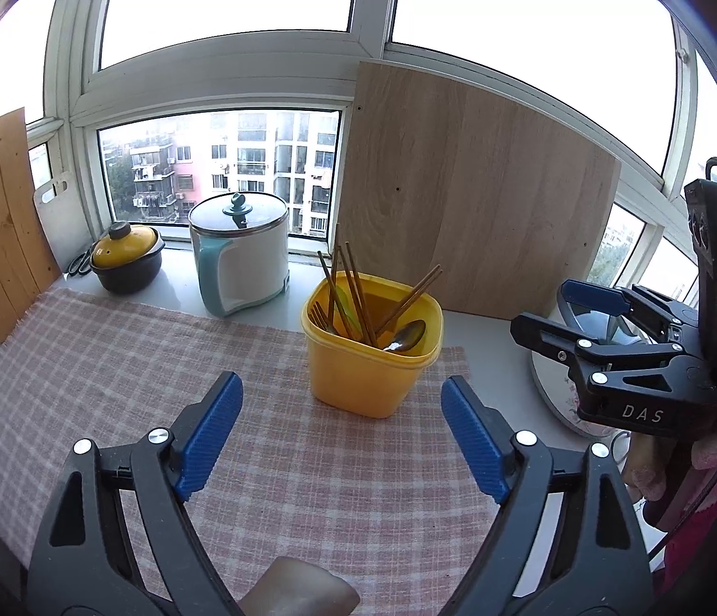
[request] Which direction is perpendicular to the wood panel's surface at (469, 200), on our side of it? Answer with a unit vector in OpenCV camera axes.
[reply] x=-0.04, y=0.53, z=-0.85
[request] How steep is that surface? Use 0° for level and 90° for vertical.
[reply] 81°
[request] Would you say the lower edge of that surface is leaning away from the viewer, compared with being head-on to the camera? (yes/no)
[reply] yes
